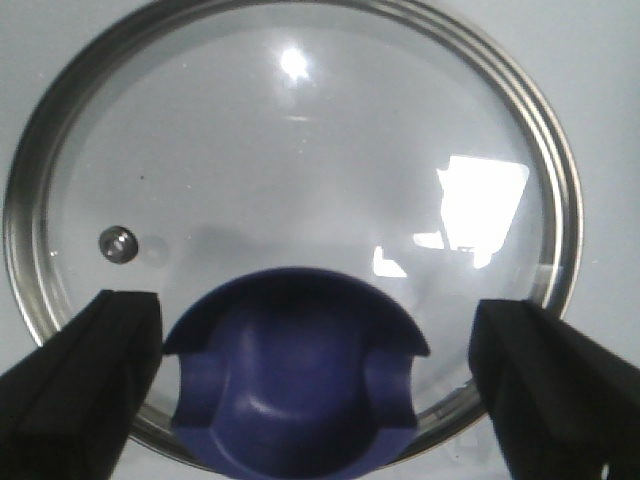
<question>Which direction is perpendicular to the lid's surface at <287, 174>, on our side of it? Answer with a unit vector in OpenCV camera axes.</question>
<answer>[0.05, 0.42, -0.90]</answer>
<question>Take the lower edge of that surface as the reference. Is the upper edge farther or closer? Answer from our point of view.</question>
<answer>closer</answer>
